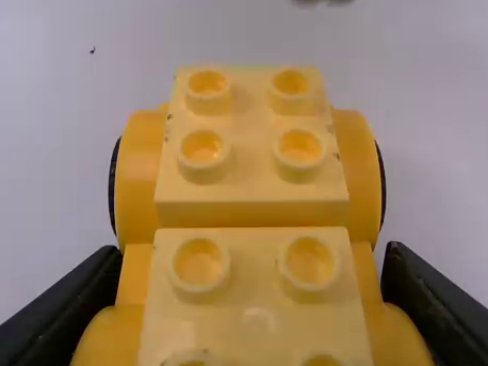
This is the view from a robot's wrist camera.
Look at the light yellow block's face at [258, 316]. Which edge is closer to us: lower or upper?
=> Lower
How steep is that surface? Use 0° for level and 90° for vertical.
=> 3 deg
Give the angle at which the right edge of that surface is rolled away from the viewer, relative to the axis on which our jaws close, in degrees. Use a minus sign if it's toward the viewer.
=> 0
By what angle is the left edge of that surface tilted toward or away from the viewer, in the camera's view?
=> 0 deg
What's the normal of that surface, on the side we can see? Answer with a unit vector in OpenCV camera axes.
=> x=-0.02, y=-0.51, z=-0.86
